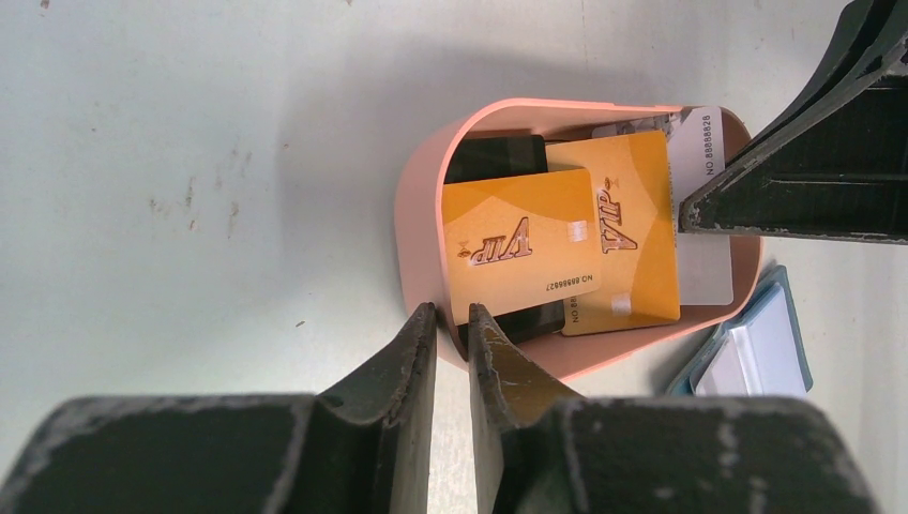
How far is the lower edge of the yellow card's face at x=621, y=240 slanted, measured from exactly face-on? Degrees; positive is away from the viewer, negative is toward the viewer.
3
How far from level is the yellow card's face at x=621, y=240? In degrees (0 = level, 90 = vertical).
38 deg.
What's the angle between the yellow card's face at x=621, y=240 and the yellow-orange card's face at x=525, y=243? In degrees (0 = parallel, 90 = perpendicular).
30 deg.
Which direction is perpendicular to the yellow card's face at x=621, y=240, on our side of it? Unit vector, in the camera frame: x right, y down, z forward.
[-0.13, 0.08, -0.99]
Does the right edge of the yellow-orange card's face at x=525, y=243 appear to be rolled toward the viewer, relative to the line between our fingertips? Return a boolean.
False
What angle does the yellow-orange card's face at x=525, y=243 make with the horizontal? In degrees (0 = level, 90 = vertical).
8 deg.
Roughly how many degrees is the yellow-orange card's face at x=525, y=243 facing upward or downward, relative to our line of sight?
Downward by 3 deg.
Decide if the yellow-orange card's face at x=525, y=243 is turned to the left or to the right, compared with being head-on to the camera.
To the right.
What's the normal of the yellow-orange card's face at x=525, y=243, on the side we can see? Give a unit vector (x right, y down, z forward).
[0.38, 0.07, -0.92]
